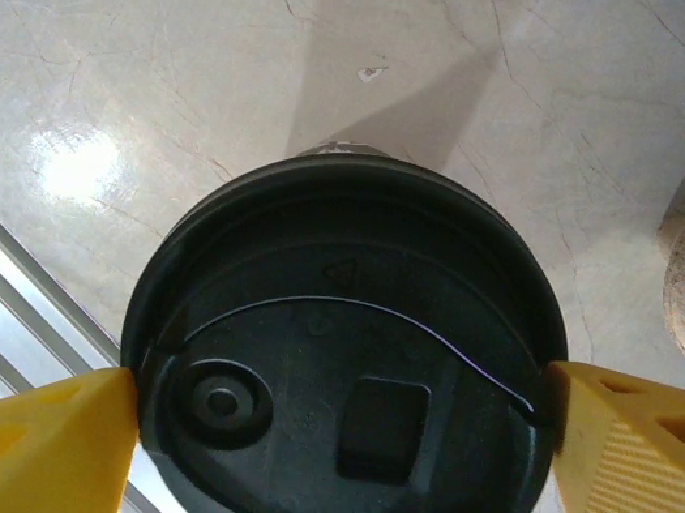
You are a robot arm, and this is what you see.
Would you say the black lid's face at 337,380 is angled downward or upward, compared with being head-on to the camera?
Down
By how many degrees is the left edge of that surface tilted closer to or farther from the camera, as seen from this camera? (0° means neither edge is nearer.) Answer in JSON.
{"direction": "farther", "degrees": 3}
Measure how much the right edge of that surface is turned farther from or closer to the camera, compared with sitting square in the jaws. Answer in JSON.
{"direction": "closer", "degrees": 3}
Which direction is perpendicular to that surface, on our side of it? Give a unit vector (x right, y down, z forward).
(-0.03, 0.26, -0.97)
